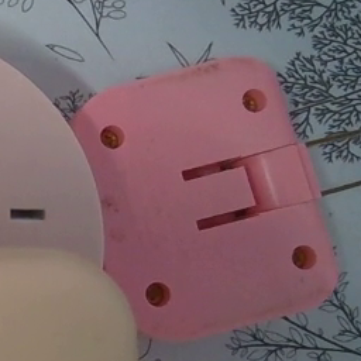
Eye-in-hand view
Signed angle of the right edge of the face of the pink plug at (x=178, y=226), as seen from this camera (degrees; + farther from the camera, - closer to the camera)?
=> 23
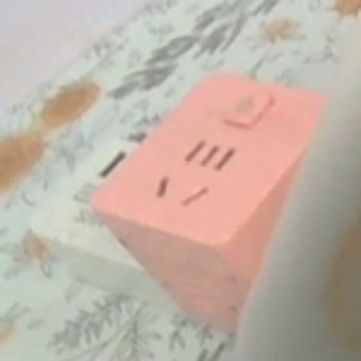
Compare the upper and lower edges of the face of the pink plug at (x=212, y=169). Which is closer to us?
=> the lower edge
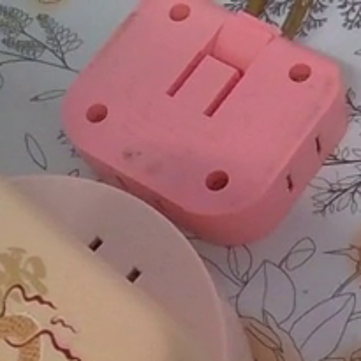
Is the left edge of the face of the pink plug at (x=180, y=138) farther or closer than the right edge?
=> farther
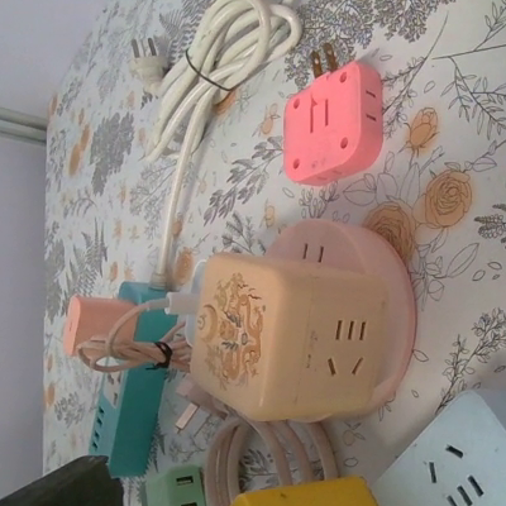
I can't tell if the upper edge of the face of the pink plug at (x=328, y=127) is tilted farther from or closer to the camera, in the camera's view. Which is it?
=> farther from the camera
